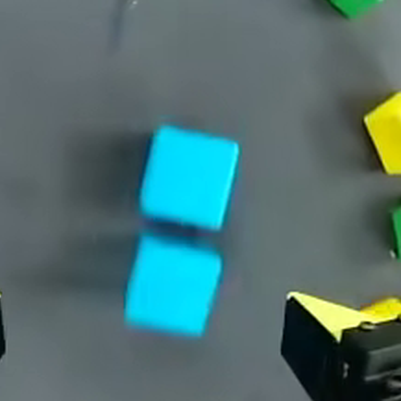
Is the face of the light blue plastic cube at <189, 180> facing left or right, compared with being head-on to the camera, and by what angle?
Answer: 7 degrees right.
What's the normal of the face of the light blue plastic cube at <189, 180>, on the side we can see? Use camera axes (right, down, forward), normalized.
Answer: (0.14, 0.12, -0.98)
